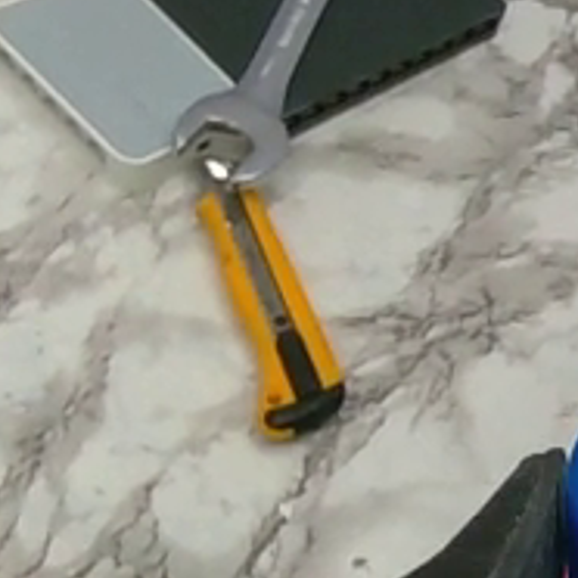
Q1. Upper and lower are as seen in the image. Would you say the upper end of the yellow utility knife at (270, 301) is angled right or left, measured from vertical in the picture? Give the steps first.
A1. Ends: upper (216, 169); lower (321, 428)
Result: left

